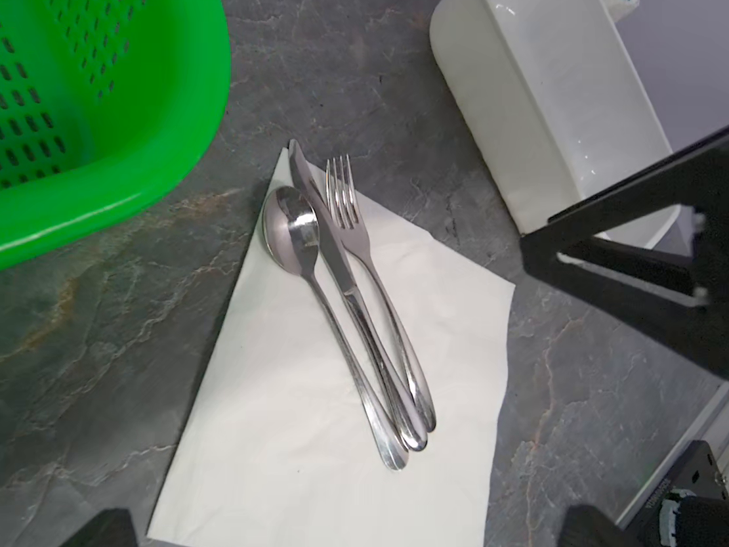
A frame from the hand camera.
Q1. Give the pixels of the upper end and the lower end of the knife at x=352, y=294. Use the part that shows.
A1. x=288, y=141 and x=419, y=450

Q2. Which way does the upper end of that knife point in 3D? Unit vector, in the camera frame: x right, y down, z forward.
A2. x=-0.41, y=-0.91, z=-0.02

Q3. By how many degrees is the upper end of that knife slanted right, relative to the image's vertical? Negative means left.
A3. -23

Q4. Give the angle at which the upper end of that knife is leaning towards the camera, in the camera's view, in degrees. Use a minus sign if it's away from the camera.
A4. 3

